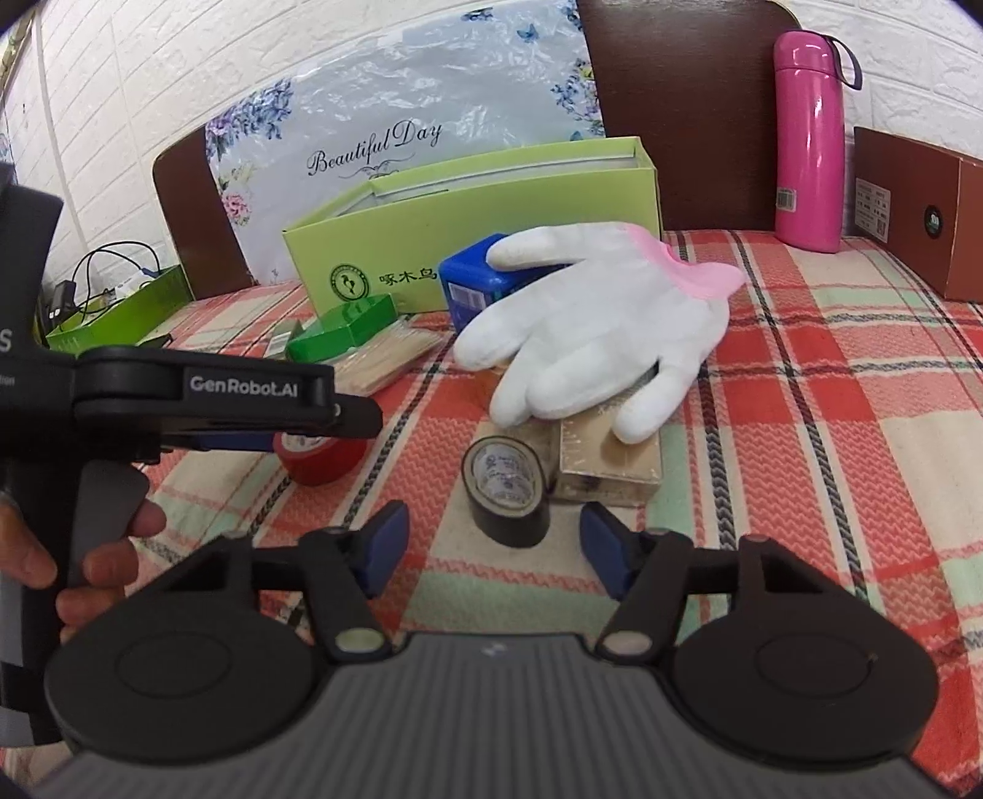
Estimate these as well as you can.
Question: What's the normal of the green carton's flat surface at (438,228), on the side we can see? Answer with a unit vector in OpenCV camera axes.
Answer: [-0.23, 0.65, -0.72]

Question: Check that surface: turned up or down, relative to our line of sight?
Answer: Down.

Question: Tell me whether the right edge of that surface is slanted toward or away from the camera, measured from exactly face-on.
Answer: Toward the camera.

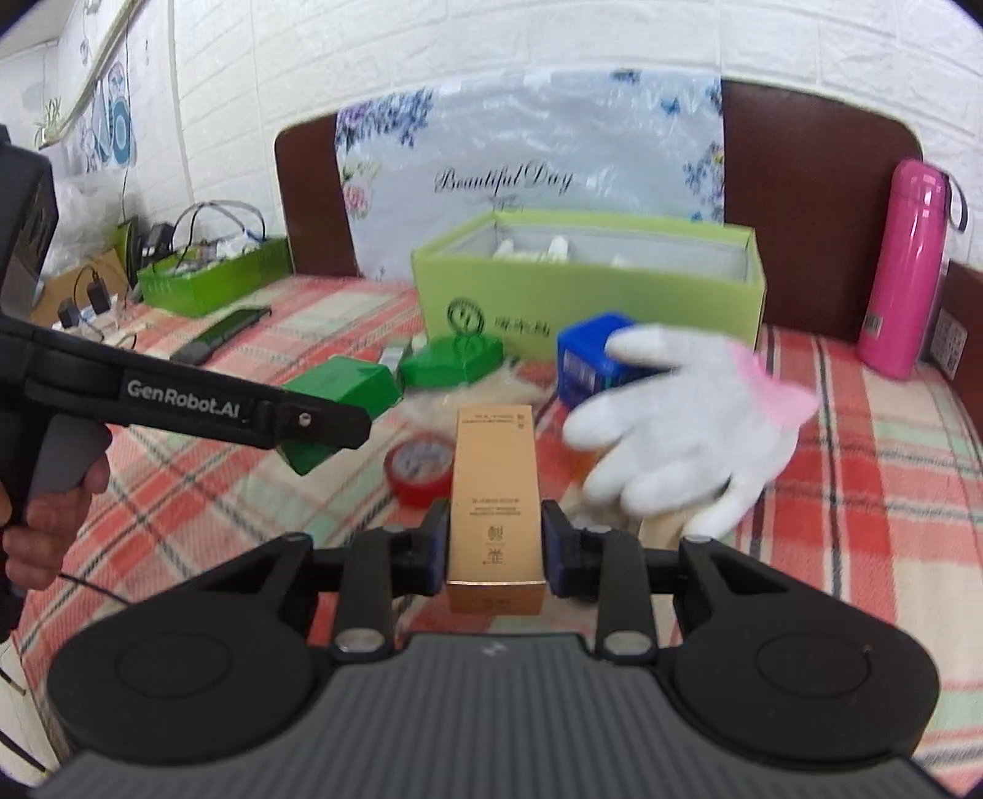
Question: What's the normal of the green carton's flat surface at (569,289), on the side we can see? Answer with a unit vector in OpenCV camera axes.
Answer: [-0.45, 0.56, -0.69]

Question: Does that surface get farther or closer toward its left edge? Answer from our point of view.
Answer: Farther.

